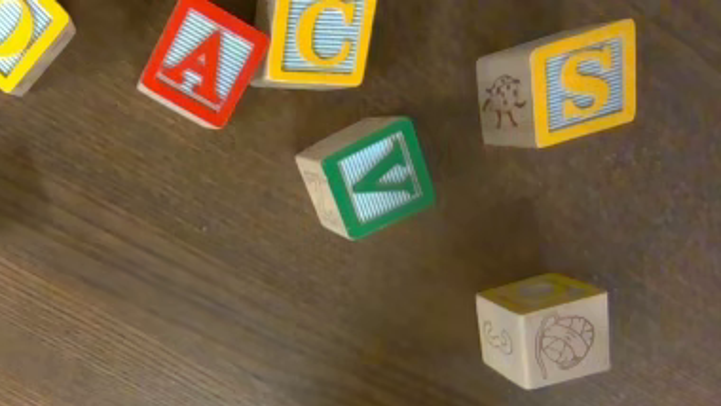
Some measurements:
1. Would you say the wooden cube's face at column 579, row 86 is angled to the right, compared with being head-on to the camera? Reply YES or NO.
YES
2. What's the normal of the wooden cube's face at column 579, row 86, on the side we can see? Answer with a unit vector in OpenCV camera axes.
(0.33, 0.13, -0.94)
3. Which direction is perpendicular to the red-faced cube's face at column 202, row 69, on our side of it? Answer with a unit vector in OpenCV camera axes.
(0.34, 0.14, -0.93)
